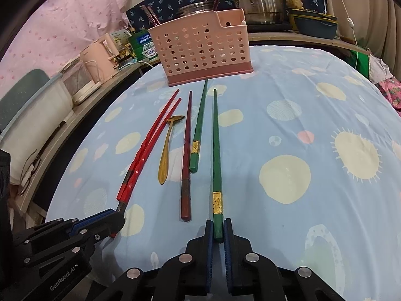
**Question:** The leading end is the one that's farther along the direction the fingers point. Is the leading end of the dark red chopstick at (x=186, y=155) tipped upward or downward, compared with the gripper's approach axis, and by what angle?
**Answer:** 40° up

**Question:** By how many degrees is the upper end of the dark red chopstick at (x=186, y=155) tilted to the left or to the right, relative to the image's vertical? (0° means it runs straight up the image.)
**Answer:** 2° right

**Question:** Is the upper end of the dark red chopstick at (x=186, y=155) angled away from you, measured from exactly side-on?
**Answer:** yes

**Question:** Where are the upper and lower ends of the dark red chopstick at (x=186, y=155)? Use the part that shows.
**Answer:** (x=190, y=90) and (x=185, y=221)

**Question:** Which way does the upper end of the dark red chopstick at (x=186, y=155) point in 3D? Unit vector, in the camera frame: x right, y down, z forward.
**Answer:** (-0.03, -0.68, 0.73)

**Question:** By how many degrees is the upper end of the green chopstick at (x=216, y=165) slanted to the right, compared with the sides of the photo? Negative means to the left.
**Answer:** -1

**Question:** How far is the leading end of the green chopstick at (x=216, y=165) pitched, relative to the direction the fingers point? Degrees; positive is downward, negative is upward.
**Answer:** -40

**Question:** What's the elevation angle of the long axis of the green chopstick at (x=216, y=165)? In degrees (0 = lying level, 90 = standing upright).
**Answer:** 1°

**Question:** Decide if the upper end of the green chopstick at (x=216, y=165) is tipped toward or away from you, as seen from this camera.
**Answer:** away

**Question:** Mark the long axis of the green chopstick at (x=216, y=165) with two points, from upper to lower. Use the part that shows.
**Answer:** (x=215, y=88) and (x=218, y=242)

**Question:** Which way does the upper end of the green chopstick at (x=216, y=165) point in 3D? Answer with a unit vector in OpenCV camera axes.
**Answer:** (0.05, -0.70, 0.72)

